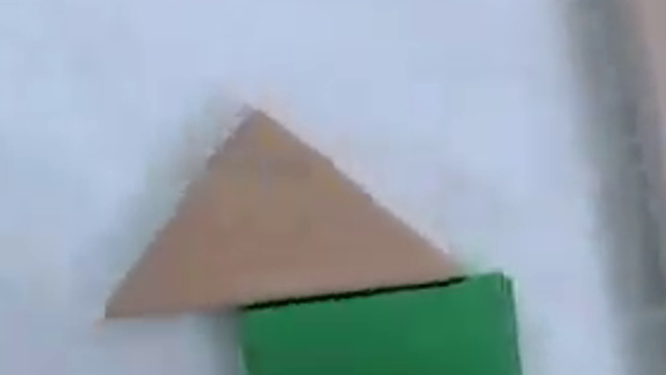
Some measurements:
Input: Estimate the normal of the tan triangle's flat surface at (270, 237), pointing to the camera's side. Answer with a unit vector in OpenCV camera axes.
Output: x=-0.04, y=0.02, z=-1.00
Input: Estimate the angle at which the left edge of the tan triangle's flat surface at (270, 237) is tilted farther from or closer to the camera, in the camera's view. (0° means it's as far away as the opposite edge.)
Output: farther by 5°
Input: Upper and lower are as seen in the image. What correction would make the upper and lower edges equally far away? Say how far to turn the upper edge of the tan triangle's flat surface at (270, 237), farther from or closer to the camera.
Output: turn it farther from the camera by 4°
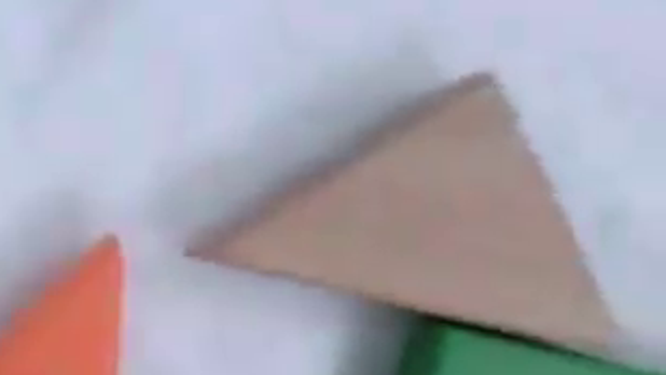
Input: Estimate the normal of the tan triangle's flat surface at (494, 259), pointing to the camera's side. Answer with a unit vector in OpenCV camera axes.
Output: x=0.36, y=-0.02, z=-0.93
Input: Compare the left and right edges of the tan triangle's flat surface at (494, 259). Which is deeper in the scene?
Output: right
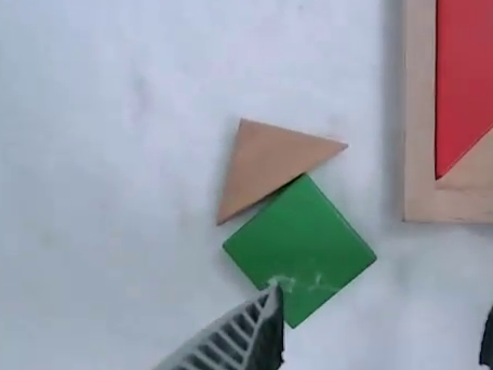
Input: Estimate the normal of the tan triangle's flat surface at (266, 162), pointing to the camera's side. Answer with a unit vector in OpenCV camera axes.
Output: x=-0.19, y=-0.02, z=-0.98
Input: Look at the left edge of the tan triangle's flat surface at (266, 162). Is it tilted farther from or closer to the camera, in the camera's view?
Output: farther
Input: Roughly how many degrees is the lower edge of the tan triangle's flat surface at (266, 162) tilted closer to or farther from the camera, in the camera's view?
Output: closer by 4°
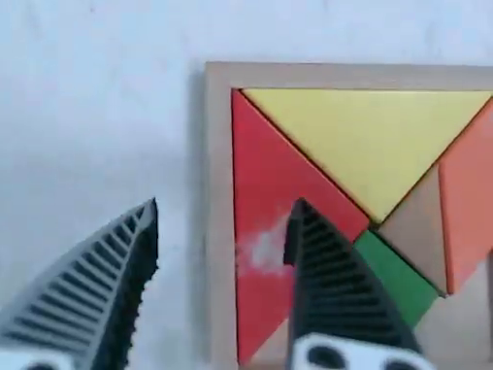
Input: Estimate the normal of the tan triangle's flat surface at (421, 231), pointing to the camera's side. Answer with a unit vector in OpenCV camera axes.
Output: x=0.22, y=-0.02, z=-0.98
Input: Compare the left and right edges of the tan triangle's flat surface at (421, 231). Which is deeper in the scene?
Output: right
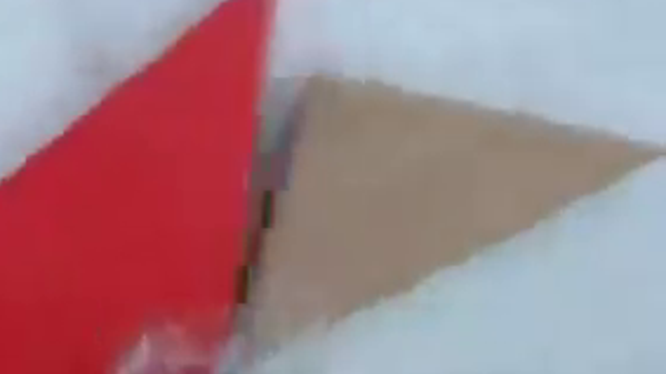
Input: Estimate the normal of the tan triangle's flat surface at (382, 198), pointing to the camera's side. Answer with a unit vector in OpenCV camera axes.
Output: x=0.06, y=0.13, z=-0.99
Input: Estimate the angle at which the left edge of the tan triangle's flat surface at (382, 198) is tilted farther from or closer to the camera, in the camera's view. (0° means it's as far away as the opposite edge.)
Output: closer by 6°
